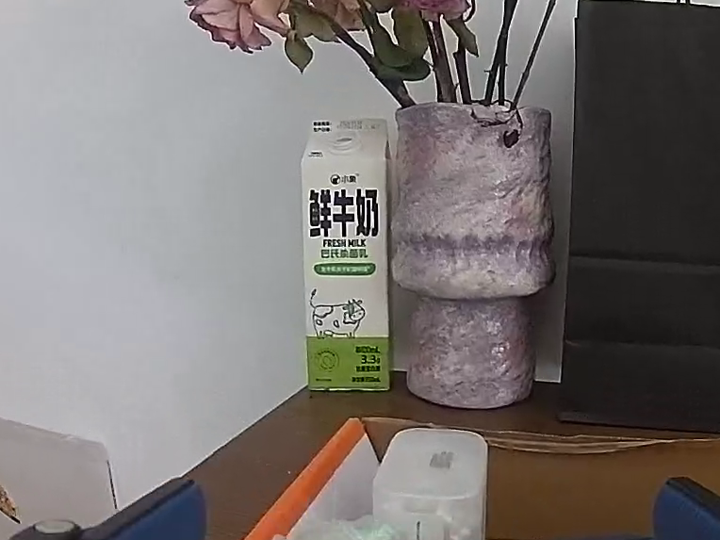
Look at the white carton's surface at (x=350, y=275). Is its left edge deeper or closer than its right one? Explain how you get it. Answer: Normal (right, down, forward): x=-0.14, y=0.13, z=-0.98
Result: Deeper
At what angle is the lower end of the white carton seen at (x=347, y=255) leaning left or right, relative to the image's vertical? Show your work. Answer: Ends: lower (x=352, y=391); upper (x=344, y=119)
Result: 2 deg right
